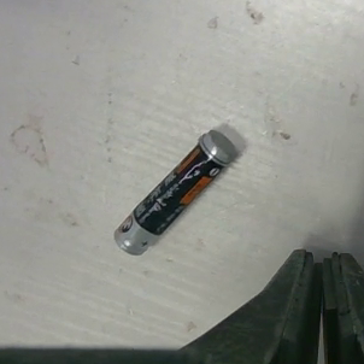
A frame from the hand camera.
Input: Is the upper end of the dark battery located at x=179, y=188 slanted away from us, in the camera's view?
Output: No
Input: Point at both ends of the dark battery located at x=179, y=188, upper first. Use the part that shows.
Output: x=234, y=132 and x=122, y=248
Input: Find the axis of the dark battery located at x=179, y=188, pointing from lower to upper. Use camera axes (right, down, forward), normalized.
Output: (0.62, -0.67, -0.40)
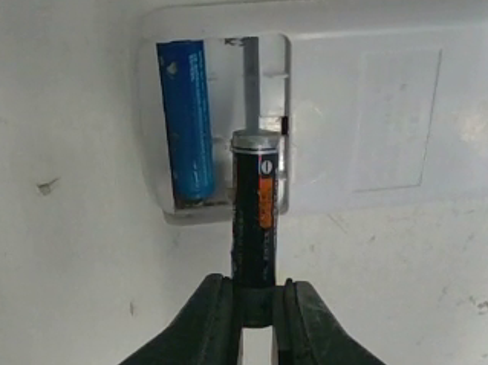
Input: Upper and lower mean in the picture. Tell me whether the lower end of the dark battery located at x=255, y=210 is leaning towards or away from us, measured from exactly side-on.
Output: Away from us
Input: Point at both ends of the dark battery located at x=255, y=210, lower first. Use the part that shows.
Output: x=253, y=289 and x=258, y=131
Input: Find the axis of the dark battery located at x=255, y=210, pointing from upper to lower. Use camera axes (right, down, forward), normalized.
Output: (-0.02, 0.95, 0.30)
